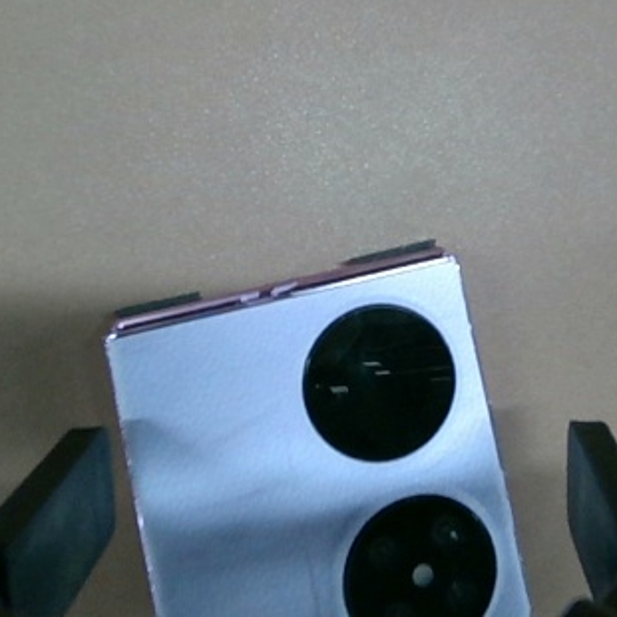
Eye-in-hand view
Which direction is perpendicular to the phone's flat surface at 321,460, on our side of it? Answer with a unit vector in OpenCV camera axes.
[0.09, 0.11, -0.99]
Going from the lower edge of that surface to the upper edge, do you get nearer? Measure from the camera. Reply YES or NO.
YES
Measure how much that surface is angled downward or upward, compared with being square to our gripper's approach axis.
10 deg upward
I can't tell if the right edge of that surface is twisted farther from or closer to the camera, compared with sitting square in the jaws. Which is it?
Farther from the camera
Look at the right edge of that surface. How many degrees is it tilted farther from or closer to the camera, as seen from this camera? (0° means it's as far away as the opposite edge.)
6 deg farther from the camera
